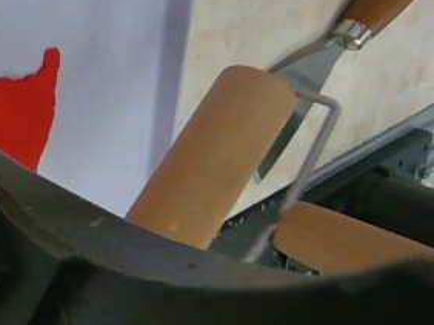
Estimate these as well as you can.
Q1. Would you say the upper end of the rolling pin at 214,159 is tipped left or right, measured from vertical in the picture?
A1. Right

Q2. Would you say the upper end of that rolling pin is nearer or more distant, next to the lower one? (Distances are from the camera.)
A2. More distant

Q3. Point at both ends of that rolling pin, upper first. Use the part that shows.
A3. 271,73 and 160,242

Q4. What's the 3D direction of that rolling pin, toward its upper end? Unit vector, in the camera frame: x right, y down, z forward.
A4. x=0.47, y=-0.79, z=0.39

